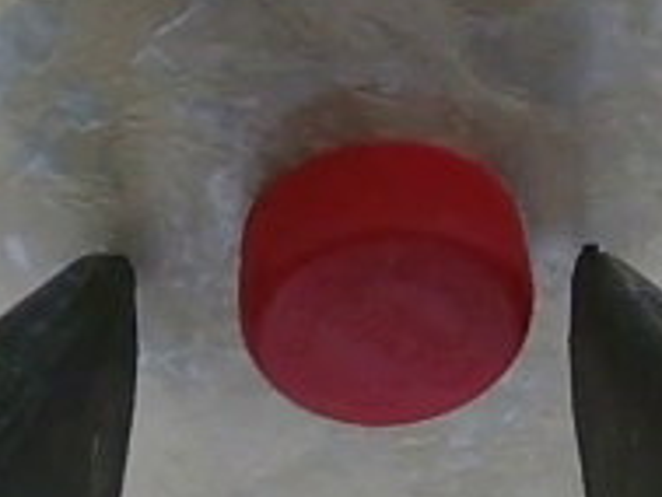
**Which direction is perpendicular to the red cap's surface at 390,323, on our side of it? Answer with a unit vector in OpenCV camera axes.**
[0.04, 0.65, -0.76]

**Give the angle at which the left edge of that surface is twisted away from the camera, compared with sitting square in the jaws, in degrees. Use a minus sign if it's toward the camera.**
-3

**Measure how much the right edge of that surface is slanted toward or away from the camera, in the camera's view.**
6° away from the camera.

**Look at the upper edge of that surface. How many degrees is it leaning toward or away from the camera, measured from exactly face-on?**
44° toward the camera.

